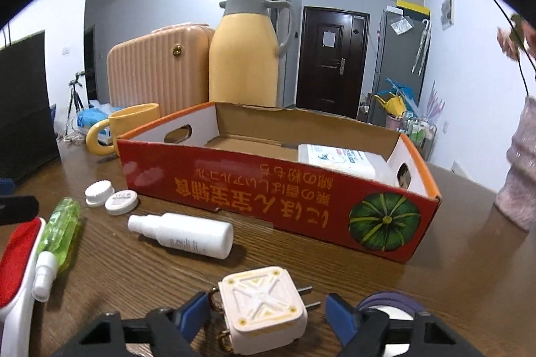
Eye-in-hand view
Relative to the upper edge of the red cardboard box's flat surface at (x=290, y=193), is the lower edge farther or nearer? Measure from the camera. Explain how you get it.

Normal (right, down, forward): (-0.33, 0.46, -0.83)
Result: farther

